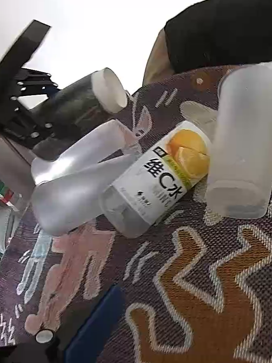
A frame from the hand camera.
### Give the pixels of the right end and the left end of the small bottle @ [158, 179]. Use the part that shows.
[206, 135] and [112, 225]

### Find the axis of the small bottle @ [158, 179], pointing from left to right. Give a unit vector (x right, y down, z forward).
(0.72, -0.69, -0.02)

